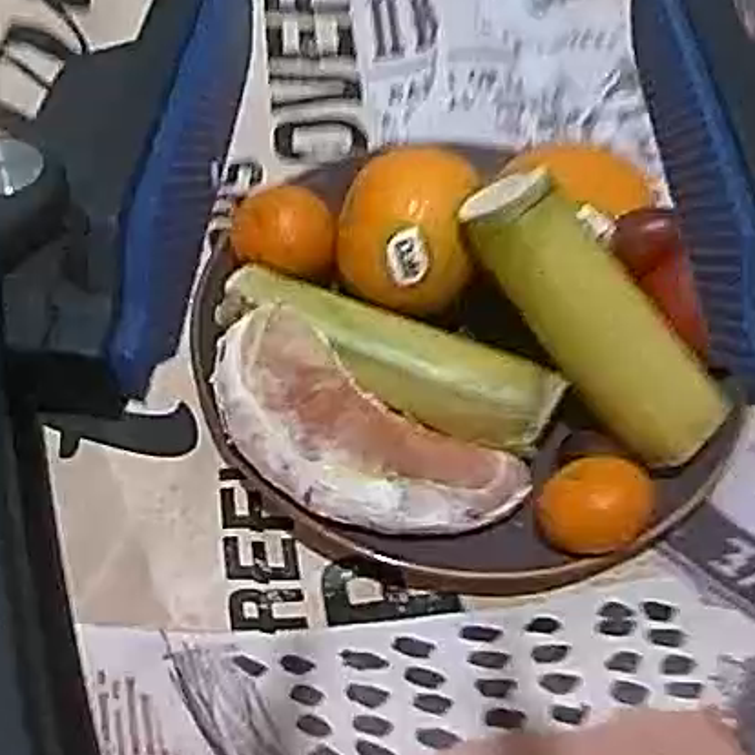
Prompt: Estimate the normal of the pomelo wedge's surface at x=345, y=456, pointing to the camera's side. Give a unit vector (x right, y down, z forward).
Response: x=0.36, y=-0.35, z=-0.86

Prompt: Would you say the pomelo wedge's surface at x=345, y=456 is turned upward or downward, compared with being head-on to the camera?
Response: Up

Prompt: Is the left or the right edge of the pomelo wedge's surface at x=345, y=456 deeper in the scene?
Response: Right

